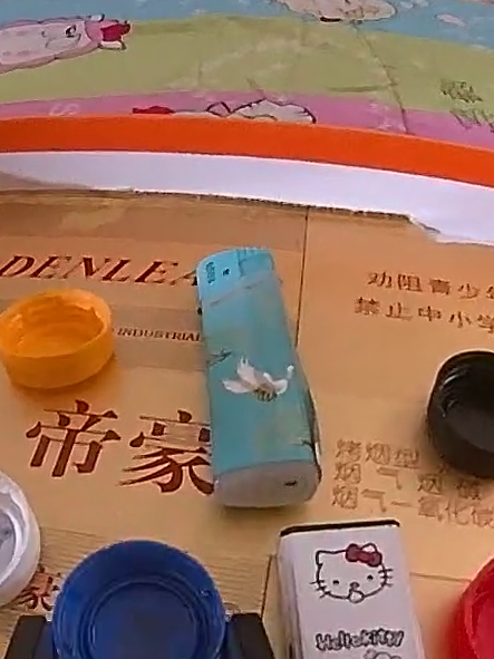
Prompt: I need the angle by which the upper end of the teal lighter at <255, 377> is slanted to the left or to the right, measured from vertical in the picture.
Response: 9° left

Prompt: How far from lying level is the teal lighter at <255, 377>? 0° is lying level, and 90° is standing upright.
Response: 4°

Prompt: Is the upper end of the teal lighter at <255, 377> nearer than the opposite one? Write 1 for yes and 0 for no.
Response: 0

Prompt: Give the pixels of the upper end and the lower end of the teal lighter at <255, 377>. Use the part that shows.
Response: <232, 248> and <275, 506>

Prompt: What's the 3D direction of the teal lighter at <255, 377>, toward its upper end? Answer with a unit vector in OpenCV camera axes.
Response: (-0.11, -0.63, 0.77)

